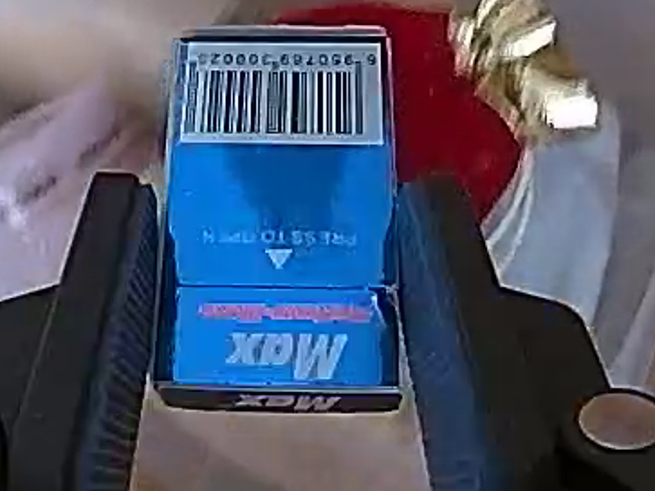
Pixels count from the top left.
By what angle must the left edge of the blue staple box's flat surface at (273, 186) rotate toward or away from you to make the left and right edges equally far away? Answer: Turn it 4 degrees toward me
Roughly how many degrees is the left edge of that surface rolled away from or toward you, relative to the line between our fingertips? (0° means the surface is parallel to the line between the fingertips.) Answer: 4 degrees away
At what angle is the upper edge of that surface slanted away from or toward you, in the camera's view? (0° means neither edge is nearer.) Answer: 31 degrees away
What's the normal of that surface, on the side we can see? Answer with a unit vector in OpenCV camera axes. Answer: x=-0.02, y=-0.47, z=-0.88
